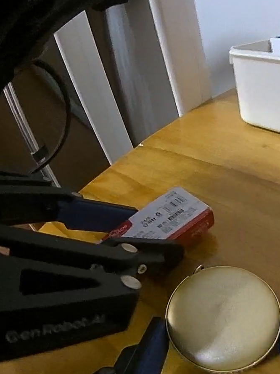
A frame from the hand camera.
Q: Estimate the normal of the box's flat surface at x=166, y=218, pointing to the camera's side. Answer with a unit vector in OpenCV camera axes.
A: (-0.26, -0.75, -0.60)
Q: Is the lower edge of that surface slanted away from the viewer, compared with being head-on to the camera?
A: No.
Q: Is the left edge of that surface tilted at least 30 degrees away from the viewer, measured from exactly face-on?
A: No.
